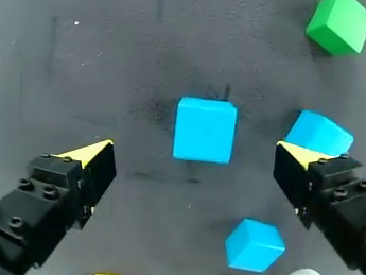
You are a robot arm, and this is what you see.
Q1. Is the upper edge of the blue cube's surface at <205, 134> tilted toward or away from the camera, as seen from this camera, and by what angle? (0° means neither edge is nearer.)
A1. toward by 16 deg

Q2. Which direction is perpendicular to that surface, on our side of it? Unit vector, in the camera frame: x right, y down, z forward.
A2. x=-0.07, y=0.29, z=-0.95

